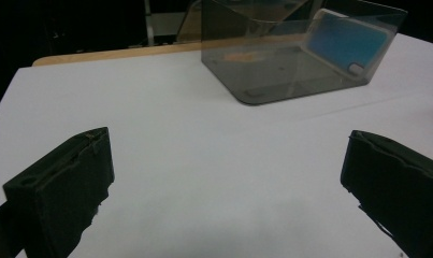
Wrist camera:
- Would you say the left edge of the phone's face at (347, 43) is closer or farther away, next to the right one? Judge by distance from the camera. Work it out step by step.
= Normal (right, down, forward): (0.40, 0.60, -0.70)
Result: closer
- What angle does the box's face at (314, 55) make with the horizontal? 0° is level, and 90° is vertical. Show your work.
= Normal (right, down, forward): (0.39, 0.60, -0.70)
Up: (0.06, -0.78, -0.62)
Result: 89°
